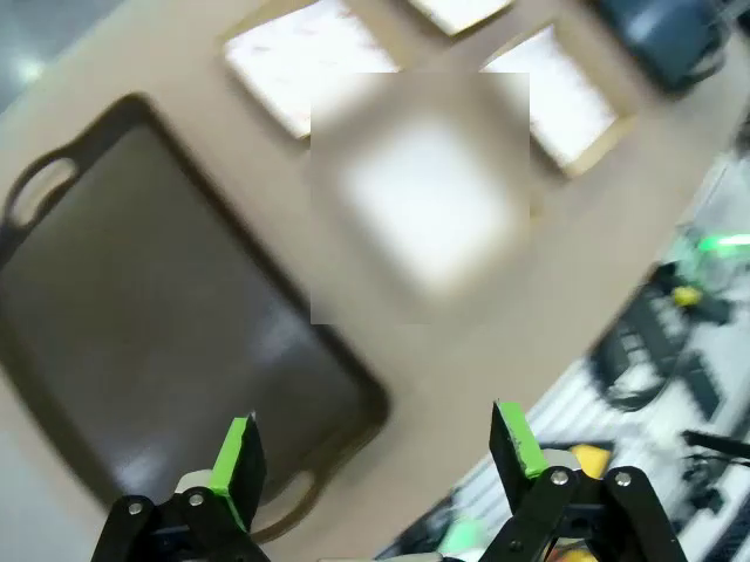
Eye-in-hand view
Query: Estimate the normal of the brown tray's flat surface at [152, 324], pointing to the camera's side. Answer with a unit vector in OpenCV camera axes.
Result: (0.12, -0.07, -0.99)
